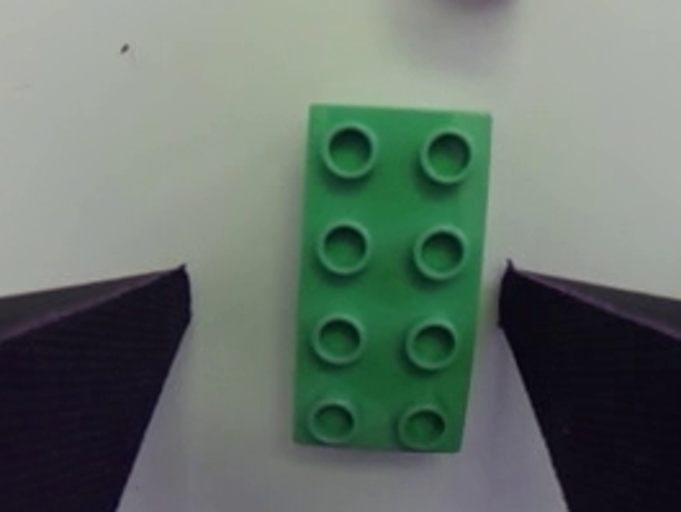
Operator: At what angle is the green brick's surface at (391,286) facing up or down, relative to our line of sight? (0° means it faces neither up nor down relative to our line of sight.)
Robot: Down by 12°
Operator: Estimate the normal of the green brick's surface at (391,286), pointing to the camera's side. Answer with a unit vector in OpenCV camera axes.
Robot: [-0.08, 0.16, -0.98]
